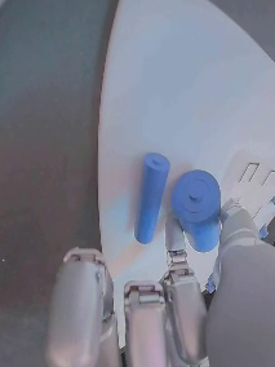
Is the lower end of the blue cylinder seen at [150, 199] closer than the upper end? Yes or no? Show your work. Ends: lower [144, 243]; upper [159, 154]
Axis, upper to lower (right, down, forward): (-0.11, 0.81, 0.58)
Result: no
